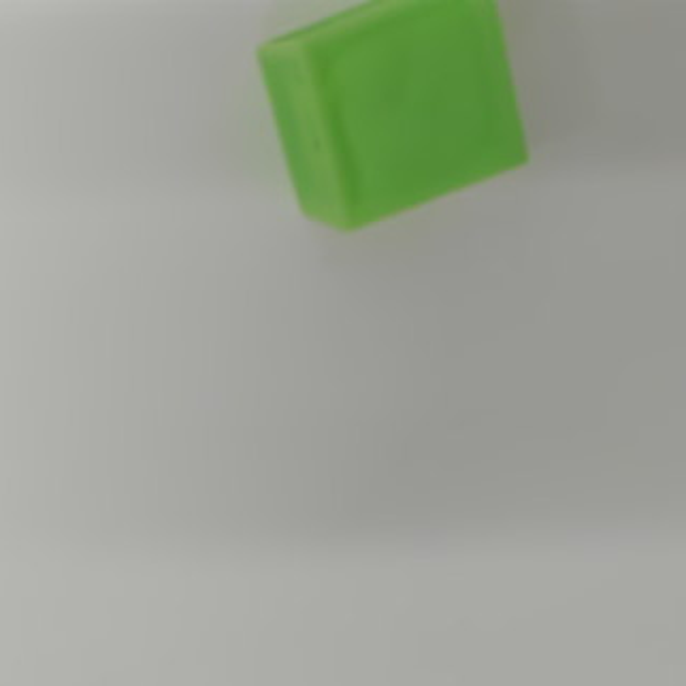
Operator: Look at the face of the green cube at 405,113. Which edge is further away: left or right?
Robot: right
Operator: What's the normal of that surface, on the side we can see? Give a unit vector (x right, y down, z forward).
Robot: x=0.24, y=0.21, z=-0.95
